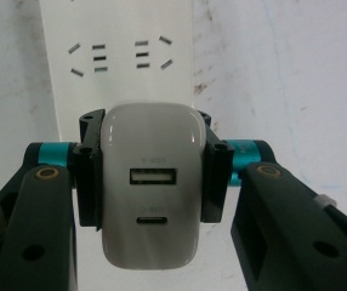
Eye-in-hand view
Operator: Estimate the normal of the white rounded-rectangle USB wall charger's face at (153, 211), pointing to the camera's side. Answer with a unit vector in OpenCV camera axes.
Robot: x=0.15, y=0.21, z=-0.97
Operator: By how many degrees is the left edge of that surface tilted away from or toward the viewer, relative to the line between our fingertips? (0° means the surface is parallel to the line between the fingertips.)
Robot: 3° away from the viewer
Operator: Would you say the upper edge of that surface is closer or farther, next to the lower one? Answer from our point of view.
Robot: closer
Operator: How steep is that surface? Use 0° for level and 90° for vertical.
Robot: 5°
